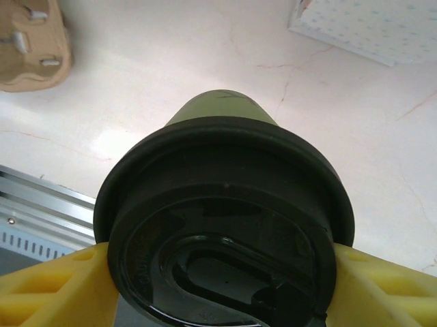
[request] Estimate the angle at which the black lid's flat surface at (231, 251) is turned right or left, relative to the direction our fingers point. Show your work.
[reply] Normal (right, down, forward): [-0.04, 0.38, -0.92]
Fingers: [0.01, -0.45, 0.89]
Result: 2° left
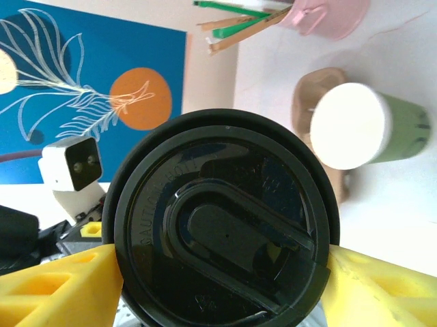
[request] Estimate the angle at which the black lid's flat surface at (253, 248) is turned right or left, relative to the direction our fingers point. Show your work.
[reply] Normal (right, down, forward): [-0.09, -0.16, -0.98]
Fingers: [0.01, -0.45, 0.89]
Result: 6° left
